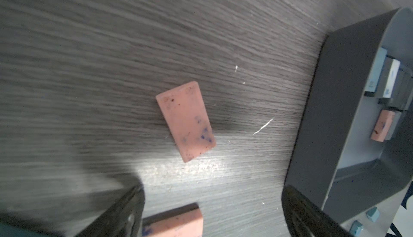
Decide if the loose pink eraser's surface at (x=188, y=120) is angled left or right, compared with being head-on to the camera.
right
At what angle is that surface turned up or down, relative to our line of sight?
18 degrees down
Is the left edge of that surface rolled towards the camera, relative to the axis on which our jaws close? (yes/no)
yes
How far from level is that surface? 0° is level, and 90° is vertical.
1 degree
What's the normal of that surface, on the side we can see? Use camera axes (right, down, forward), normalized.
[0.37, 0.28, -0.89]
